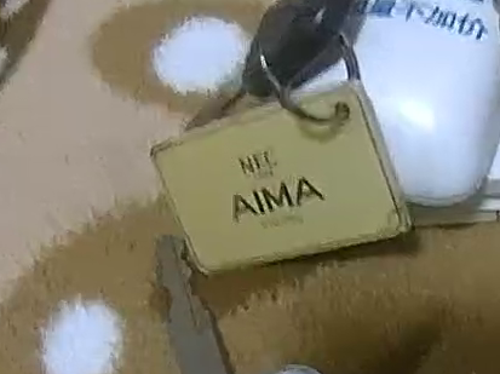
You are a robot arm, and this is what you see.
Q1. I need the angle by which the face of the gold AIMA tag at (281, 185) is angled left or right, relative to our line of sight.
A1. left by 31 degrees

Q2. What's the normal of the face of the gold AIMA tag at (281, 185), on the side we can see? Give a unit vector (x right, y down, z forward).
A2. (-0.53, 0.22, -0.82)

